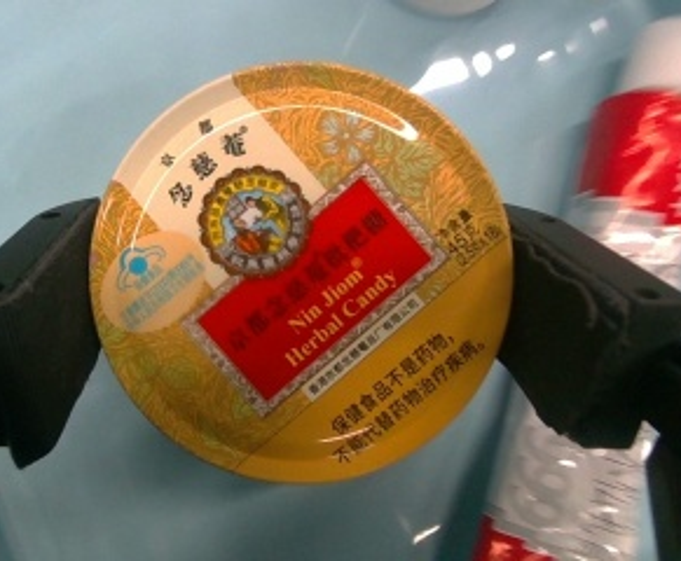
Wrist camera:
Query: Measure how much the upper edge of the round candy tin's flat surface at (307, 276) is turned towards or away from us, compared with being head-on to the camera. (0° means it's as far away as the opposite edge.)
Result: 3 degrees towards
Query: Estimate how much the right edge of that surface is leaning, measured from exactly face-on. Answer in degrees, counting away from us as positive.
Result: 5
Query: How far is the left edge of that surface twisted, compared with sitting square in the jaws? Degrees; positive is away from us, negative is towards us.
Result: 1
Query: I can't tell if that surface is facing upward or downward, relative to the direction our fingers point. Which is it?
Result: up
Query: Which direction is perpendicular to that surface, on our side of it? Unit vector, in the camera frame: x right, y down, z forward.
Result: (0.15, 0.05, -0.99)
